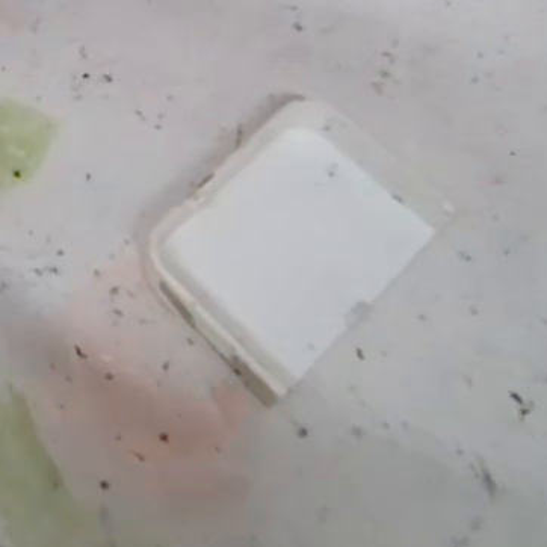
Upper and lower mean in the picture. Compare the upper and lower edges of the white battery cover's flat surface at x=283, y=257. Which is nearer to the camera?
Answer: Lower
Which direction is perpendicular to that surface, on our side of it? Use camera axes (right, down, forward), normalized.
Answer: [0.35, -0.37, -0.86]
